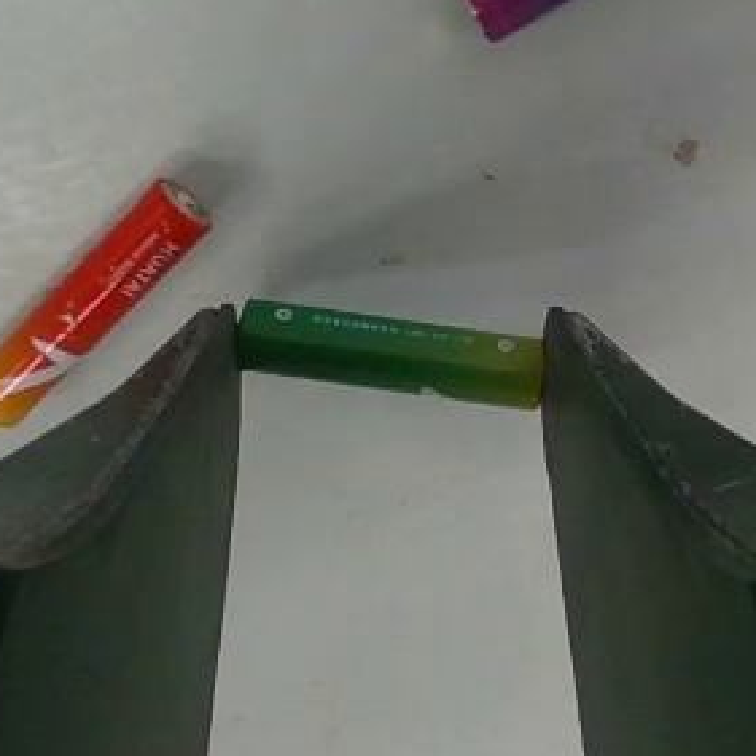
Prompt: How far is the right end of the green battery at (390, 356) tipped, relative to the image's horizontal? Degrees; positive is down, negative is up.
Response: 9

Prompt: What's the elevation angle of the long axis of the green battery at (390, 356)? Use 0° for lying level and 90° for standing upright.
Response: 14°

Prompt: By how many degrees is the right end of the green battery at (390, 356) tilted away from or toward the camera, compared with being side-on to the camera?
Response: Toward the camera by 3°

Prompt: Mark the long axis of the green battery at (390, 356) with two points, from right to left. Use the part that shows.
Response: (543, 378) and (237, 332)

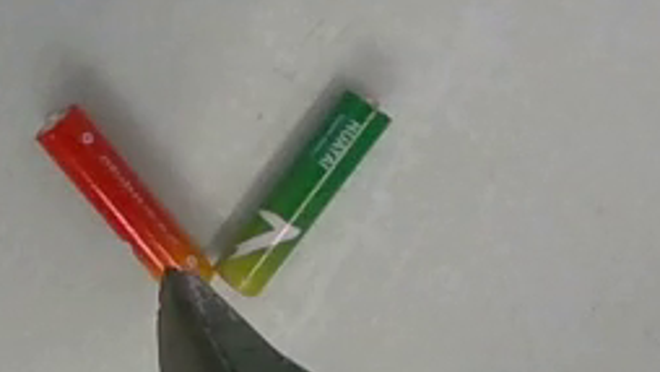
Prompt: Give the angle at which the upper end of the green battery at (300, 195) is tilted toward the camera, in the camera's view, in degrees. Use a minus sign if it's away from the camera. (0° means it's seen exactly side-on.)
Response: 5

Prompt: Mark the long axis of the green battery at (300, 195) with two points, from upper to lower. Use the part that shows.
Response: (372, 104) and (229, 284)

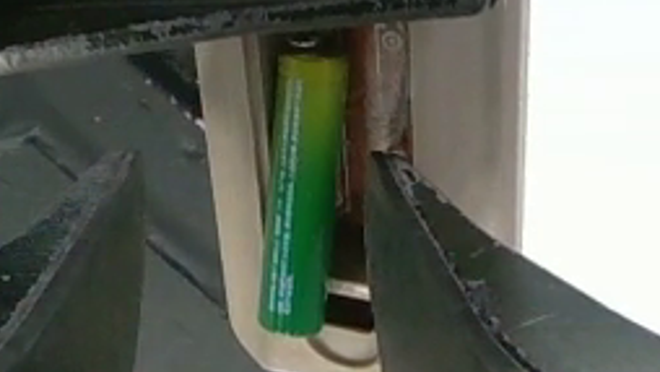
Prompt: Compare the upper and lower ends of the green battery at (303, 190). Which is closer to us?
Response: The upper end

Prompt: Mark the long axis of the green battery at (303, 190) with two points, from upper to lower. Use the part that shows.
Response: (315, 50) and (290, 335)

